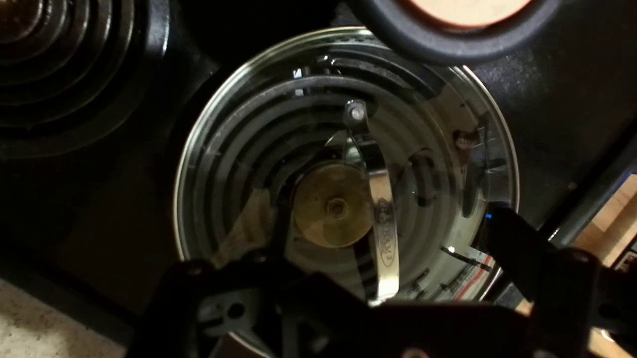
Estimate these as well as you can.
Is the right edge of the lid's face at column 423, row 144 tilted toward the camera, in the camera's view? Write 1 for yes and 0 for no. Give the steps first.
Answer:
Normal (right, down, forward): x=0.14, y=0.19, z=-0.97
Result: 0
